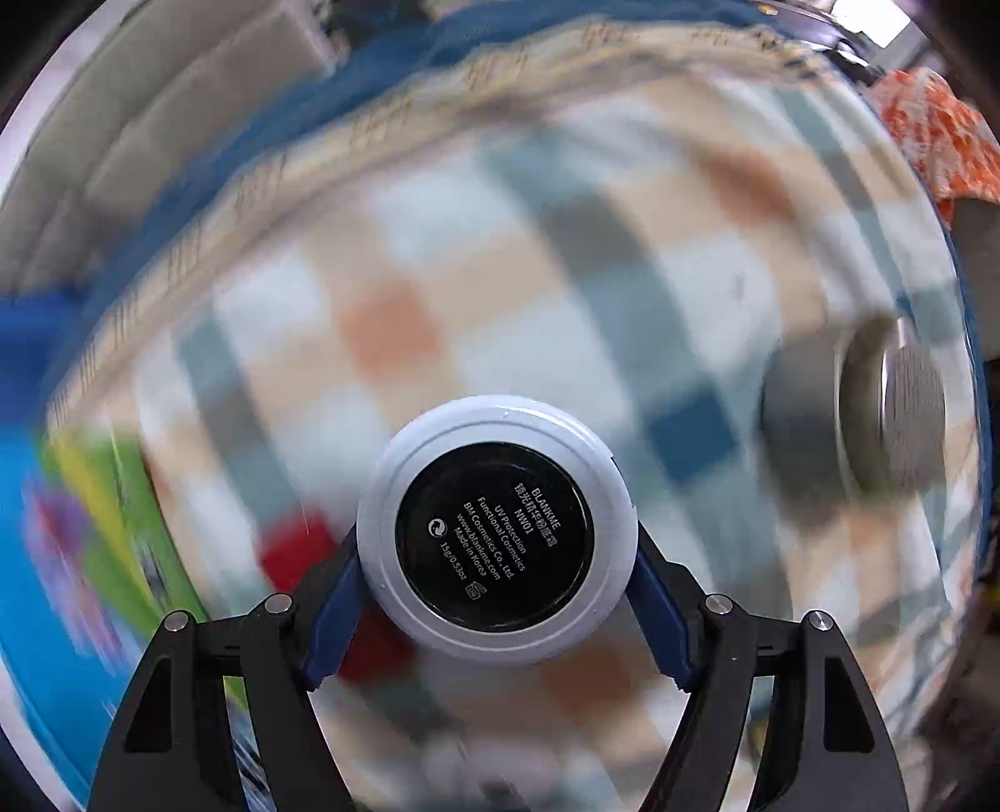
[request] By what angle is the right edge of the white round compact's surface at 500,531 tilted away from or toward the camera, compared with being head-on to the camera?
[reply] 3° toward the camera
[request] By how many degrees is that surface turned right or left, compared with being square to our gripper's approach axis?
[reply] 4° left
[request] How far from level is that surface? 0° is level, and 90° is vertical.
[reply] 5°
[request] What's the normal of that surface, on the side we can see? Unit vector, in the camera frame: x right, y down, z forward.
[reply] (-0.04, -0.11, -0.99)
